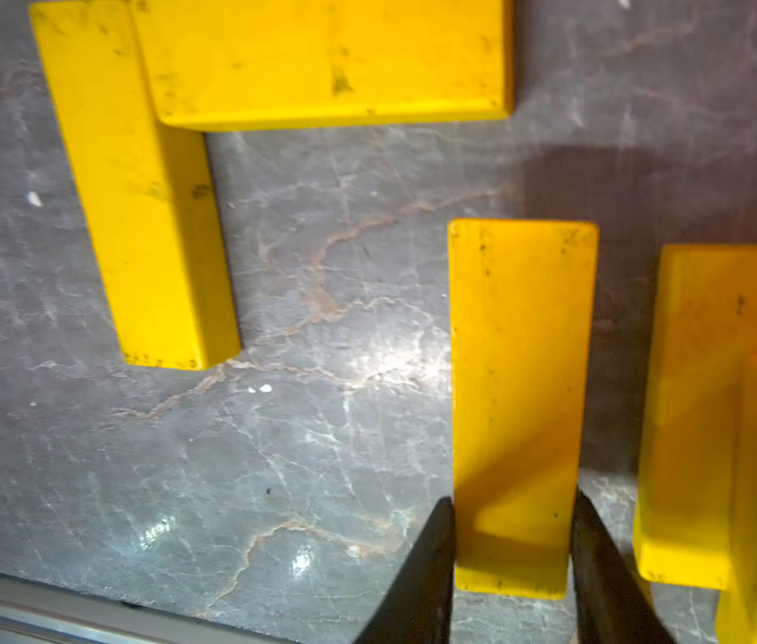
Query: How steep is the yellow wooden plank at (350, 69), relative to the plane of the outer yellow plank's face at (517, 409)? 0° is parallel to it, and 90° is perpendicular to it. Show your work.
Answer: Ends: right (512, 65); left (141, 75)
Axis, left to right (right, down, forward): x=0.88, y=0.07, z=-0.47
Other normal: x=-0.38, y=0.24, z=-0.89
Result: 6 degrees
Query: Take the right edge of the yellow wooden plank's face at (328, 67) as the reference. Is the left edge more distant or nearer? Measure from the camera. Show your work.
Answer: Normal (right, down, forward): x=-0.47, y=0.19, z=-0.86
Result: More distant
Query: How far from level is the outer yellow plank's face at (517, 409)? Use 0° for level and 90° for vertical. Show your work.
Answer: Normal (right, down, forward): x=-0.38, y=0.24, z=-0.89
Up: x=-0.45, y=0.28, z=-0.85
Result: 5 degrees
